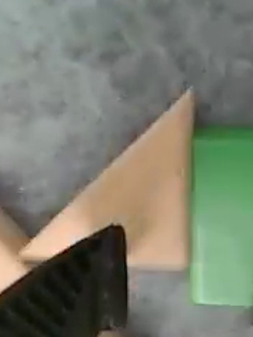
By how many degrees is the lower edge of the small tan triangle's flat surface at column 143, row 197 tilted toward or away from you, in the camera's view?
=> 21 degrees away
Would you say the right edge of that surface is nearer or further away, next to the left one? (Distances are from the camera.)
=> nearer
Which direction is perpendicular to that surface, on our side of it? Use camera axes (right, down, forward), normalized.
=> (-0.21, 0.30, -0.93)
